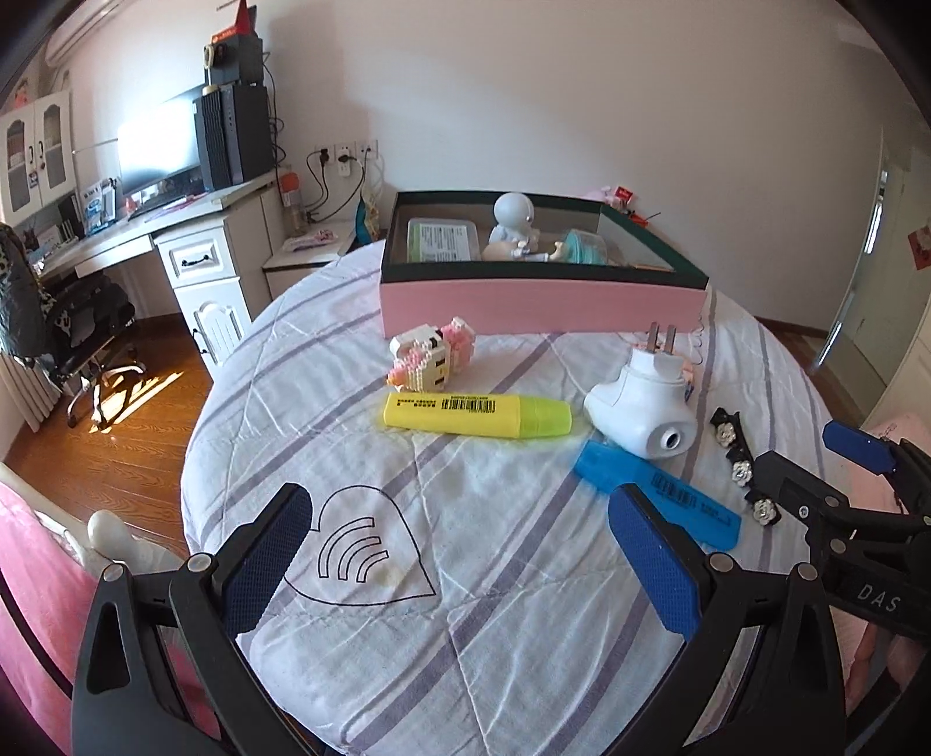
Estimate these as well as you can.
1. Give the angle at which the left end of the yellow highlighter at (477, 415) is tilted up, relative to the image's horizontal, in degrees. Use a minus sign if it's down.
3
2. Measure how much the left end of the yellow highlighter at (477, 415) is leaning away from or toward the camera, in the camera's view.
2° away from the camera.
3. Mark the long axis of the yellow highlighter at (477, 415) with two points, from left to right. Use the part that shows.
(383, 409) and (571, 419)
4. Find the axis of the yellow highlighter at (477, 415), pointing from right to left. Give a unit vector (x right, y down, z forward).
(-1.00, -0.05, 0.07)
